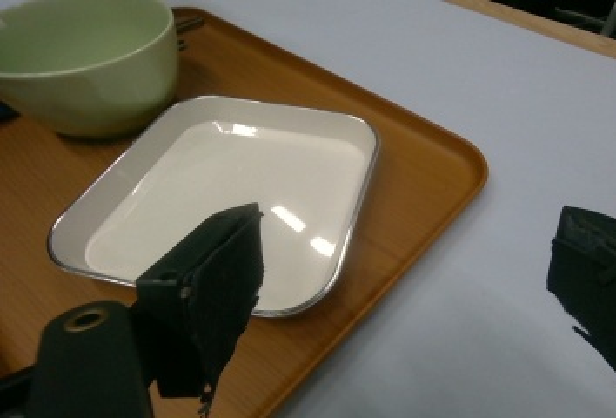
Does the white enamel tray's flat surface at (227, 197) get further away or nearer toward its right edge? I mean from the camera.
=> Nearer
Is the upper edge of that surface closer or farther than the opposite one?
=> Farther
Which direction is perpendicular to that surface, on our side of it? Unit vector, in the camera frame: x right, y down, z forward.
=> [-0.09, -0.64, -0.76]
